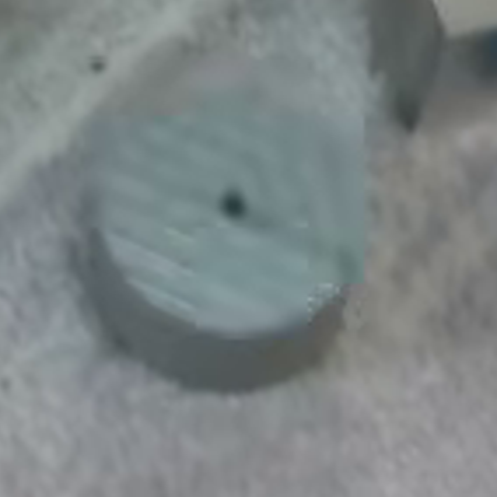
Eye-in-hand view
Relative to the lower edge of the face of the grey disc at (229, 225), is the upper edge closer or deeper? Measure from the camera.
deeper

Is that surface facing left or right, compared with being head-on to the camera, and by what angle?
6° right

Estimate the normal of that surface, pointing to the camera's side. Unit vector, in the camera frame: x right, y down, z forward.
(0.10, -0.40, -0.91)

